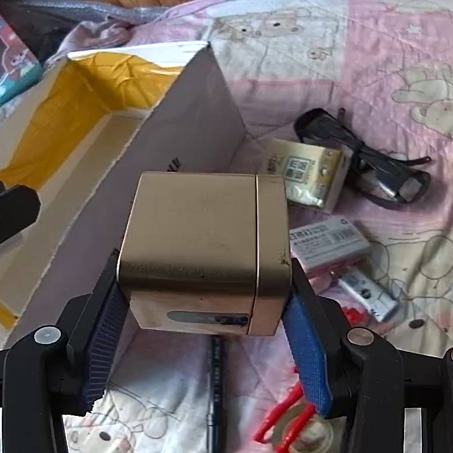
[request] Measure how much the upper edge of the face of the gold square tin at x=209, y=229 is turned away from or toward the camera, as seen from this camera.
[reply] away from the camera by 34°
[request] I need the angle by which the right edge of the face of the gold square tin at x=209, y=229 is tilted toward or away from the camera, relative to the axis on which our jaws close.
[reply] toward the camera by 2°
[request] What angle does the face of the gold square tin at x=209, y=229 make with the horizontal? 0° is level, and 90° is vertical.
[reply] 20°
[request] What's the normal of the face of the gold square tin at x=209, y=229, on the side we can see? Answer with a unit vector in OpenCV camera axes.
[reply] x=0.02, y=-0.57, z=-0.82
